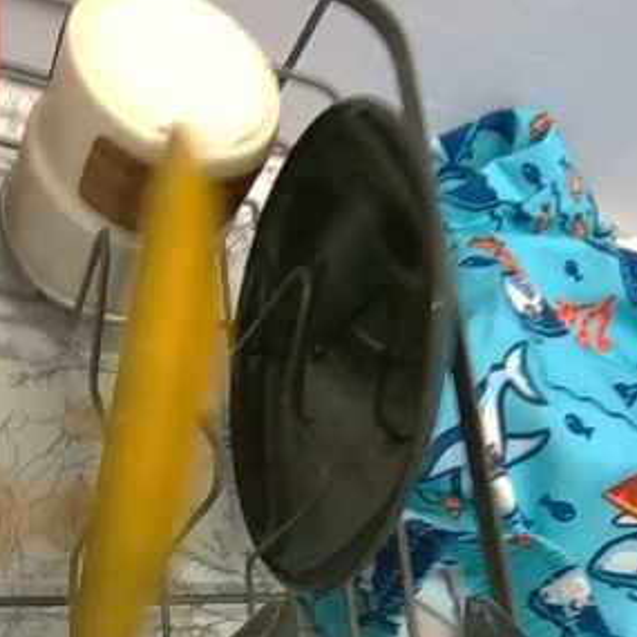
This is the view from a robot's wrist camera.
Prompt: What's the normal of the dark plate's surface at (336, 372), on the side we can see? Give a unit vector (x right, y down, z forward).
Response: x=-0.89, y=-0.15, z=-0.43

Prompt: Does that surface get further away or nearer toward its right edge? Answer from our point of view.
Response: Nearer

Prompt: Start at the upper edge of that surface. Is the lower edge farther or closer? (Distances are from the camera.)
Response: Closer

